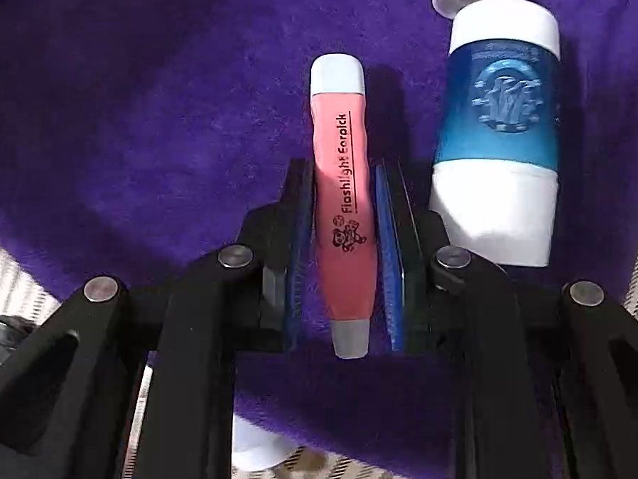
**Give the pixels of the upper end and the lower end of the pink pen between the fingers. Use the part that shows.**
(334, 54) and (354, 358)

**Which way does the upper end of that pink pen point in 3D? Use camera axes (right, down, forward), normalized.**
[-0.05, -1.00, -0.03]

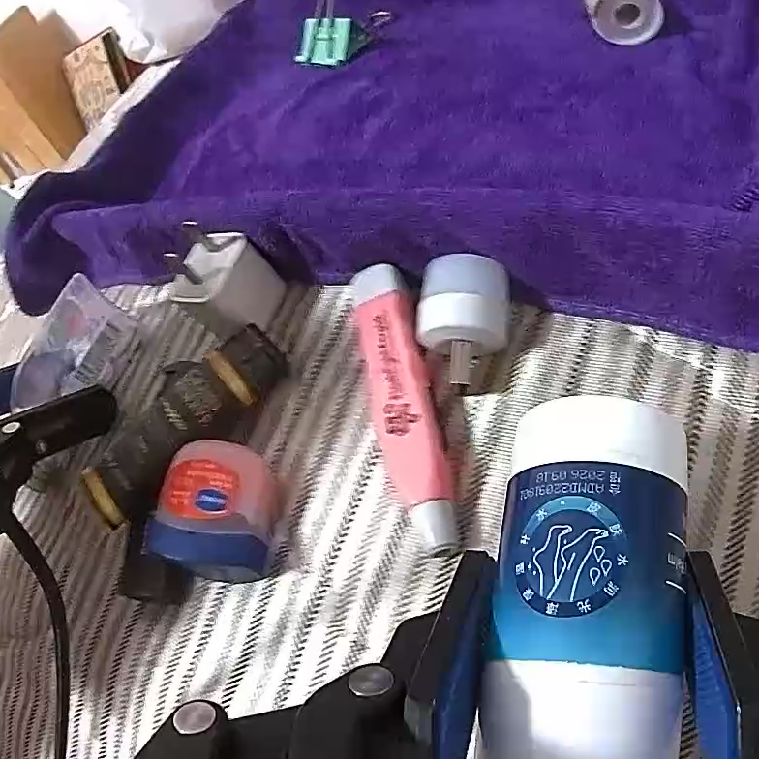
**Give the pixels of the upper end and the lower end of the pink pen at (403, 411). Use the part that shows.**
(373, 265) and (441, 555)

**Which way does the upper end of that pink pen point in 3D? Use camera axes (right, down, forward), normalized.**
[-0.18, -0.82, 0.54]

